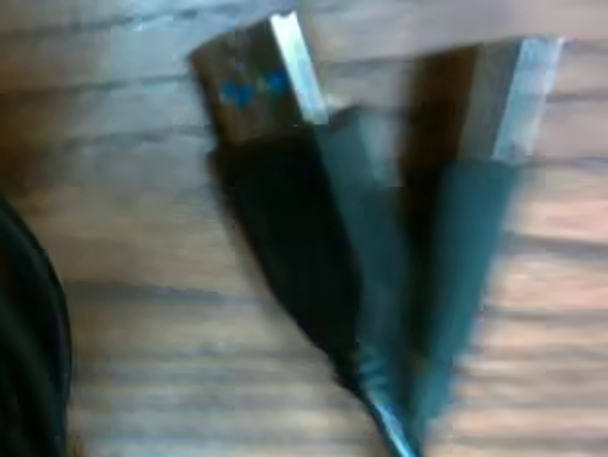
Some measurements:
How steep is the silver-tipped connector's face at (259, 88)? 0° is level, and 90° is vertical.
30 degrees

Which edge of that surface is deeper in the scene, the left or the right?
The left edge

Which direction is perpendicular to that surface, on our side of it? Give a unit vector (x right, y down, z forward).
x=-0.08, y=0.21, z=-0.97

